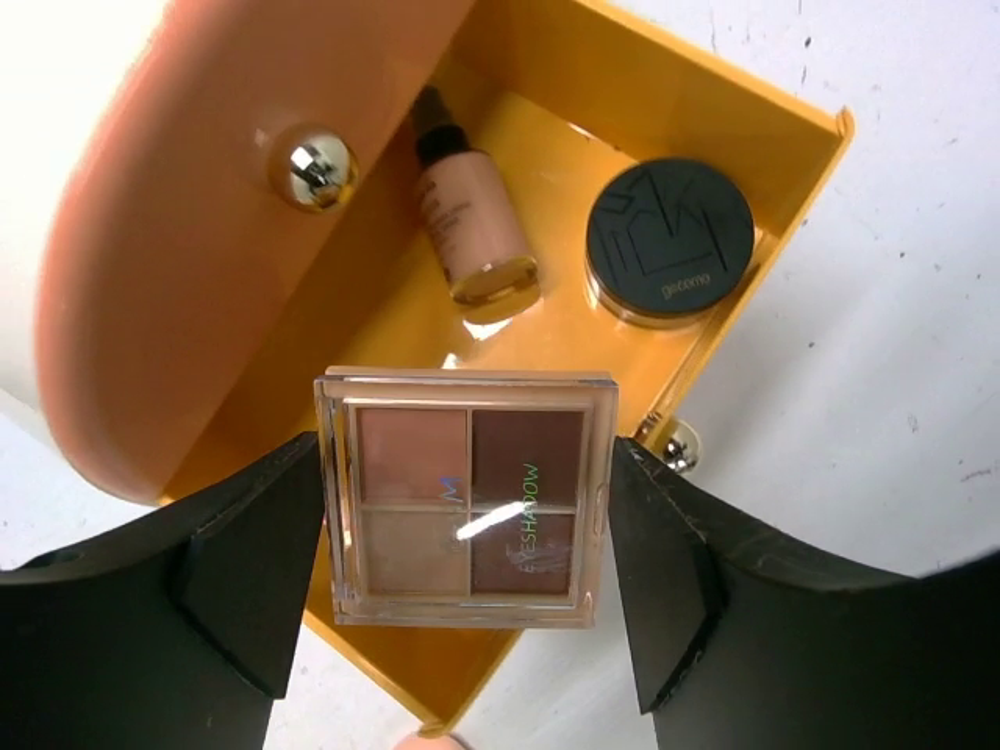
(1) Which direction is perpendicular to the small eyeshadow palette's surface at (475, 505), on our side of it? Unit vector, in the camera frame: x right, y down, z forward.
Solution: x=0.01, y=0.28, z=-0.96
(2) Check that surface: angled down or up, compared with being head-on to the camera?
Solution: Down
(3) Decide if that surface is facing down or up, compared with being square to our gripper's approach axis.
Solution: Up
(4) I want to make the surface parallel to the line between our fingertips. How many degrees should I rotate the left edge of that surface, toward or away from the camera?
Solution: 0 degrees
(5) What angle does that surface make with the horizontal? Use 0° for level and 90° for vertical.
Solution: 26 degrees
